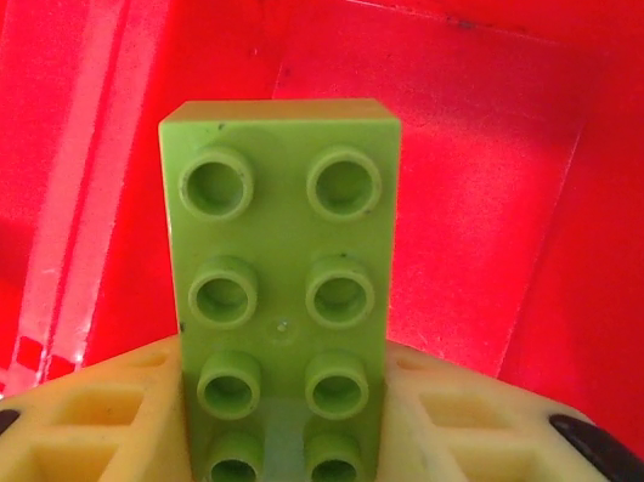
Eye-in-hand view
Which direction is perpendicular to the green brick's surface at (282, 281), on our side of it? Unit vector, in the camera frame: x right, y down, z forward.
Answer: (0.06, 0.37, -0.93)
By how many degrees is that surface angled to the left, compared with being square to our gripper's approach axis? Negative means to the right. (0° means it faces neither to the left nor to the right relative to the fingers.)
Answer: 1
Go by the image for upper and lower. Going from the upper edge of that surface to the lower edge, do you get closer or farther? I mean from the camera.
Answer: Farther.
